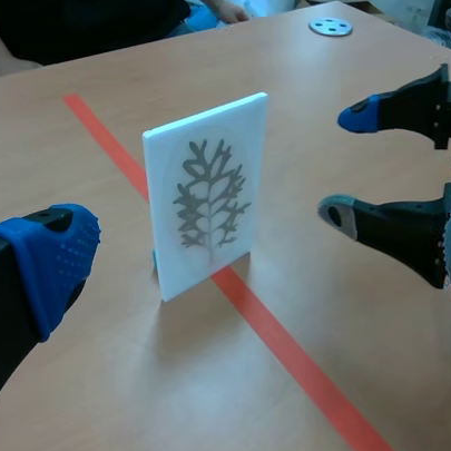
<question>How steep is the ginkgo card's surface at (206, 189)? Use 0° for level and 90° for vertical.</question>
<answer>88 deg.</answer>
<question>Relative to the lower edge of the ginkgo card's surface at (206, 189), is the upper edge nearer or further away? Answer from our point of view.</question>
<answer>Nearer.</answer>
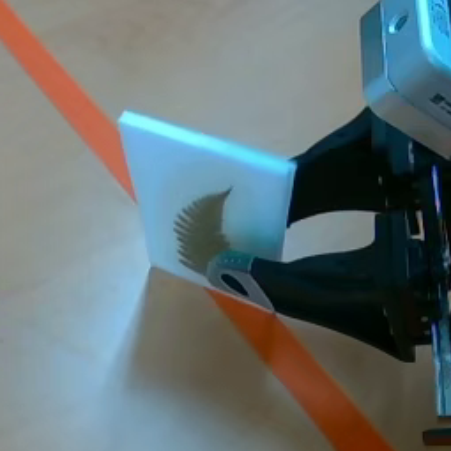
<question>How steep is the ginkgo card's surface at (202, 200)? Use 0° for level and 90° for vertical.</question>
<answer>86 deg.</answer>
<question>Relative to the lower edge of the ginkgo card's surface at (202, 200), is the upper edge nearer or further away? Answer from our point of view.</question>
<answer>Nearer.</answer>
